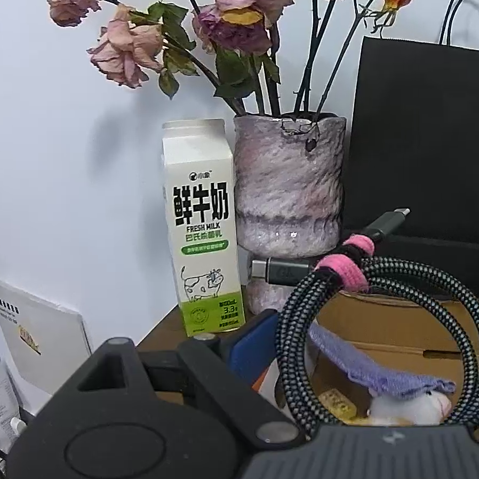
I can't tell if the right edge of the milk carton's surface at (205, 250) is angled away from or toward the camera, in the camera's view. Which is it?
away from the camera
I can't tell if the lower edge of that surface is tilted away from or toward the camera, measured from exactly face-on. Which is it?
away from the camera
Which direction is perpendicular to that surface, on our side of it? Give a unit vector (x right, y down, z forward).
[0.24, 0.31, -0.92]
